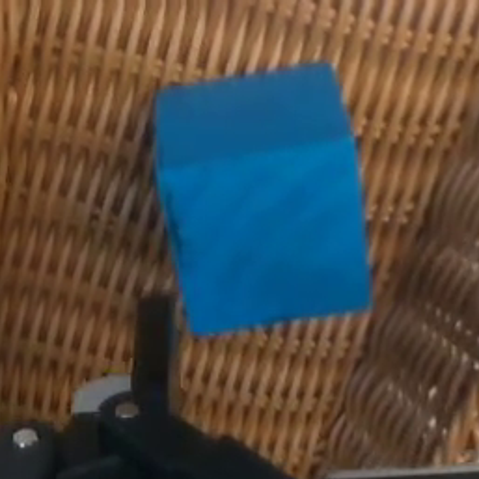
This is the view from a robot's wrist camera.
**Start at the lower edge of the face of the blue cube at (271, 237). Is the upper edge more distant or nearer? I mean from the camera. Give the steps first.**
Normal (right, down, forward): x=0.03, y=0.42, z=-0.91
Result: Nearer

